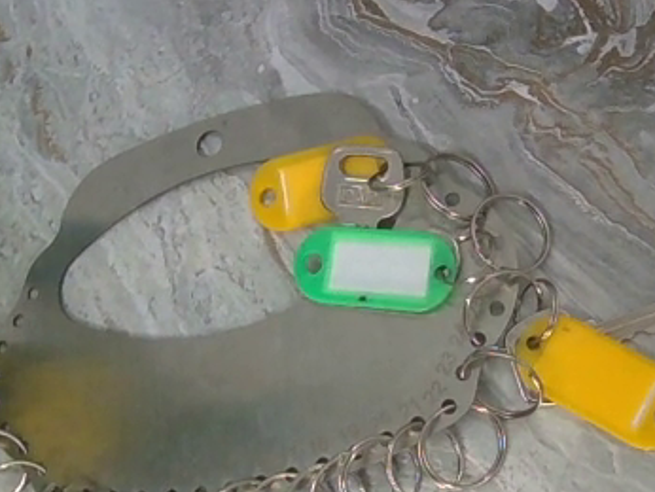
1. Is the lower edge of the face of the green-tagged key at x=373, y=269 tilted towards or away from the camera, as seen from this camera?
Towards.
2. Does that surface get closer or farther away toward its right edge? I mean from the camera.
Closer.
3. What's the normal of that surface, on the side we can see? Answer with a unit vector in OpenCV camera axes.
(-0.45, -0.20, -0.87)
